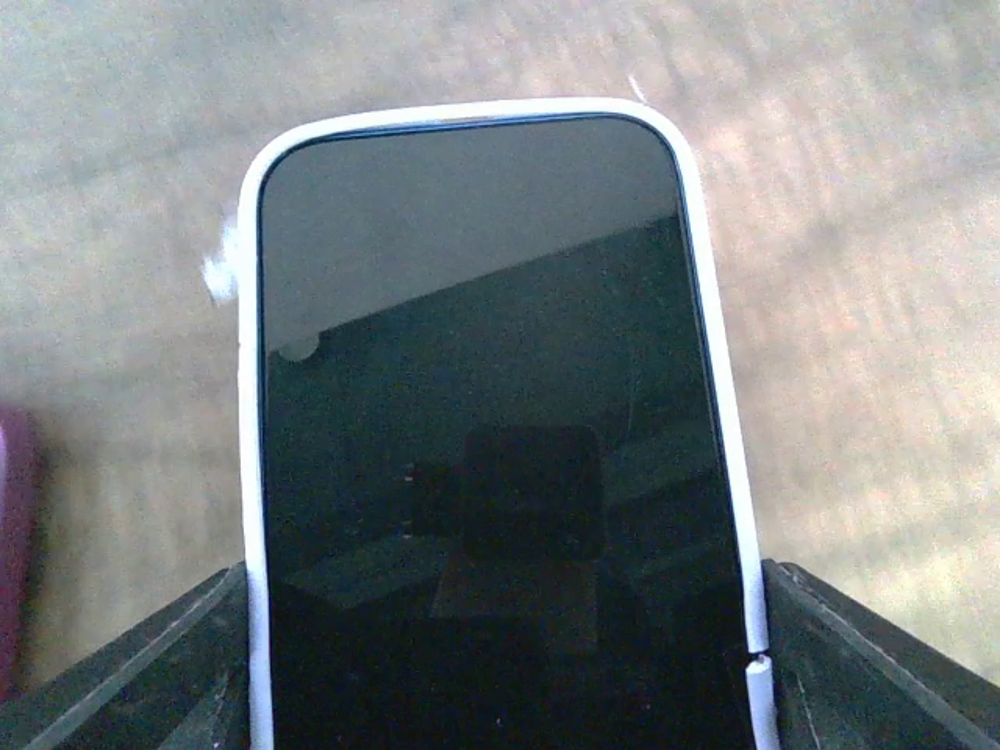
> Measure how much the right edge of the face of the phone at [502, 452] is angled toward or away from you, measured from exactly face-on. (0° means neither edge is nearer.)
0 degrees.
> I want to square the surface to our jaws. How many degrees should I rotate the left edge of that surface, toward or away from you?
Turn it away from me by 1 degree.
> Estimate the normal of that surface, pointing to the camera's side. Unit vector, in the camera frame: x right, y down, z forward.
(0.00, -0.18, -0.98)
